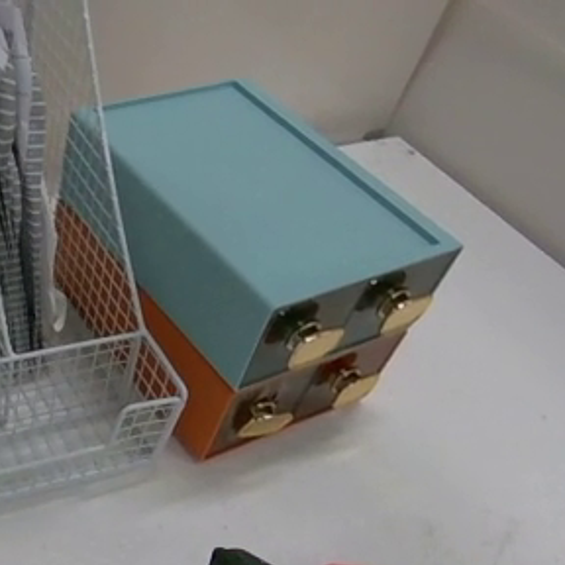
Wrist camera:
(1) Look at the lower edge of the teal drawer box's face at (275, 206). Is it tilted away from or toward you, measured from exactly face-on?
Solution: Toward me.
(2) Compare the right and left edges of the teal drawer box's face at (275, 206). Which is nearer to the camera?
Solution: The left edge.
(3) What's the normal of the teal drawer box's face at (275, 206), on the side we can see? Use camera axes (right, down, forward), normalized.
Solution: [0.32, -0.76, -0.56]
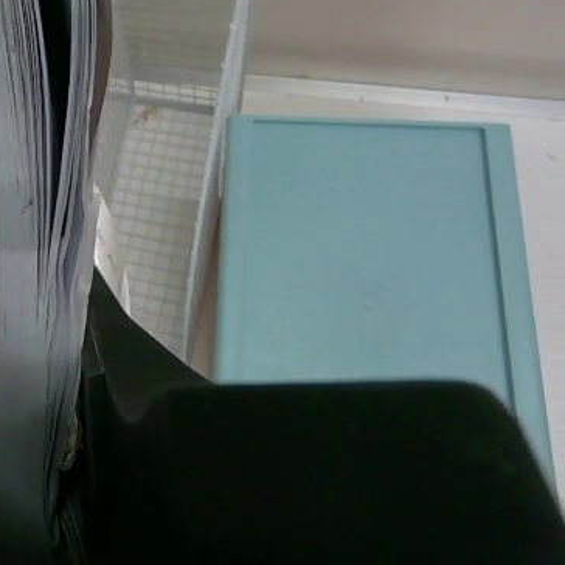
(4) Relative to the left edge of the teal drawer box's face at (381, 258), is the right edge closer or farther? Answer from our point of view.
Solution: Farther.
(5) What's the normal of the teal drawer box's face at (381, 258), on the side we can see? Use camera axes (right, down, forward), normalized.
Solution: [0.12, -0.24, -0.96]
